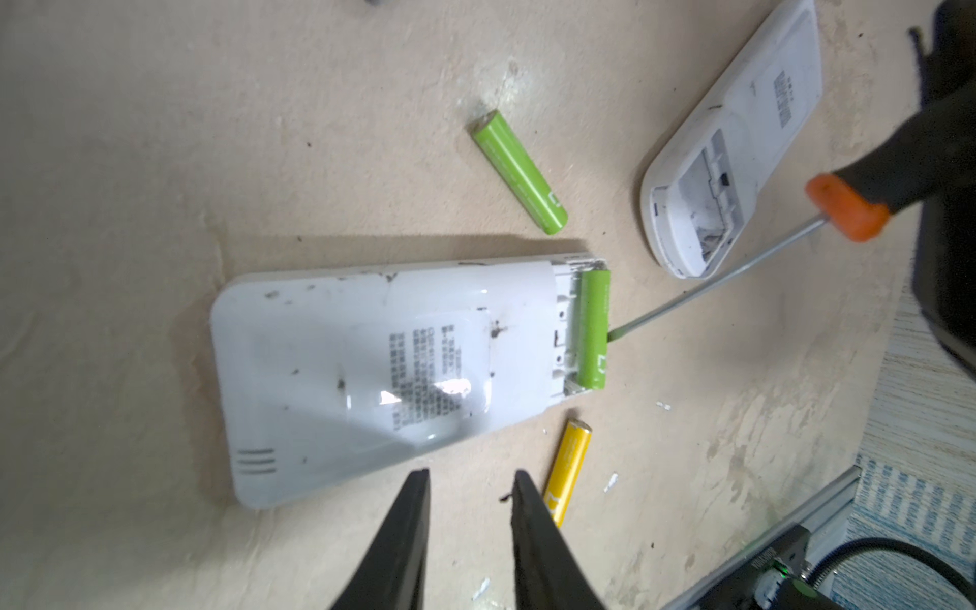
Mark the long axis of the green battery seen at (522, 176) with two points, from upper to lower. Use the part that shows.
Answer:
(481, 119) and (560, 230)
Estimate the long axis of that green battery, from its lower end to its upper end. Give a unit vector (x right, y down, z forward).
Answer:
[-0.62, -0.59, -0.52]
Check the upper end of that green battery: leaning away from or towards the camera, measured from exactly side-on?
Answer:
towards
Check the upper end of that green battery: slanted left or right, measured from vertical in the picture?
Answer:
left
